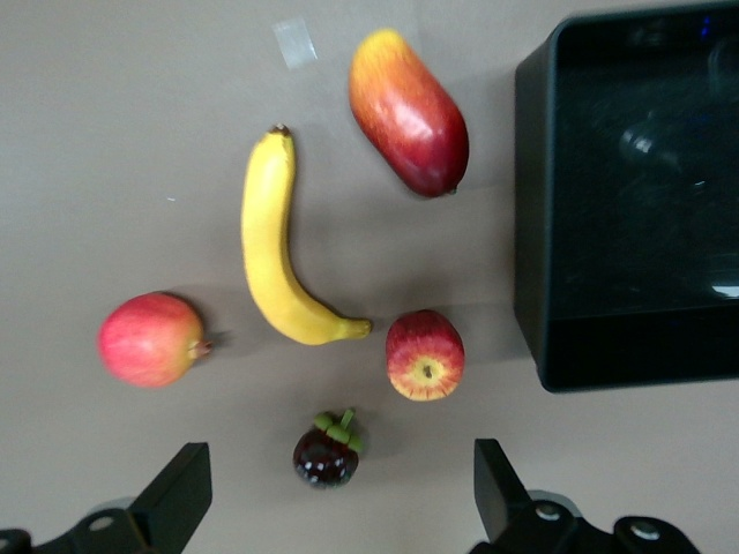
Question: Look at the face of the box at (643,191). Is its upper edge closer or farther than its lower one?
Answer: Closer.

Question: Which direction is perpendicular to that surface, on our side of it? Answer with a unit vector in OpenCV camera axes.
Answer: [-0.03, 0.33, -0.95]

